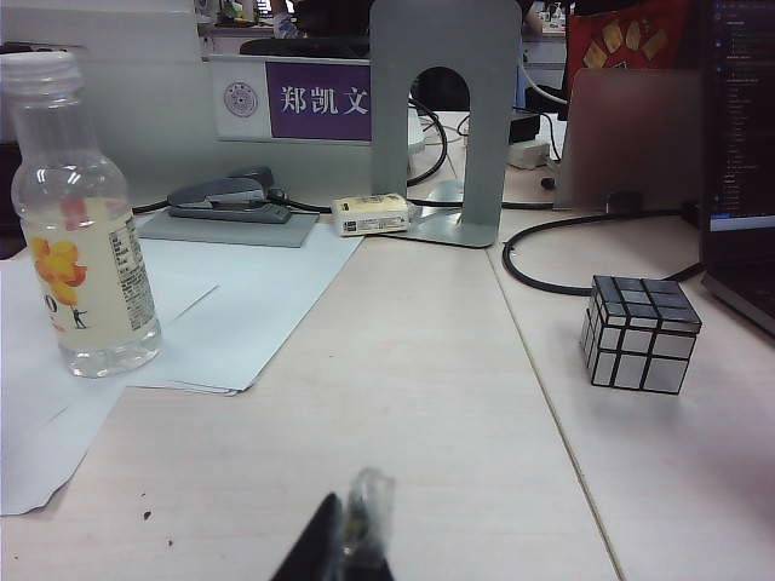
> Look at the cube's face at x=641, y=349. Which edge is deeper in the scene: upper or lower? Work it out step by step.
Normal (right, down, forward): (-0.16, 0.48, -0.86)
Result: The lower edge
